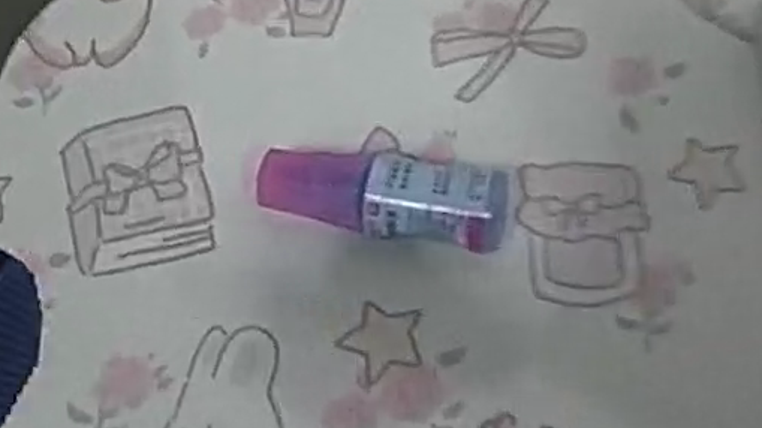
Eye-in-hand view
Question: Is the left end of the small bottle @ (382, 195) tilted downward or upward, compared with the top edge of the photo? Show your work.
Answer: Ends: left (257, 175); right (508, 212)
Result: up

